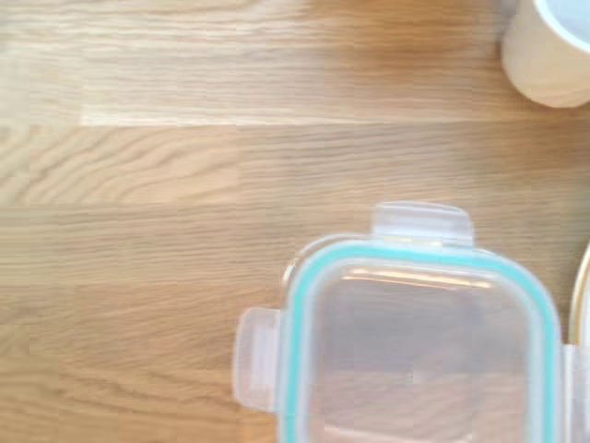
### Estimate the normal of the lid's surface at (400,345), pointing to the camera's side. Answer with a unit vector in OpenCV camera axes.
(-0.06, -0.12, -0.99)

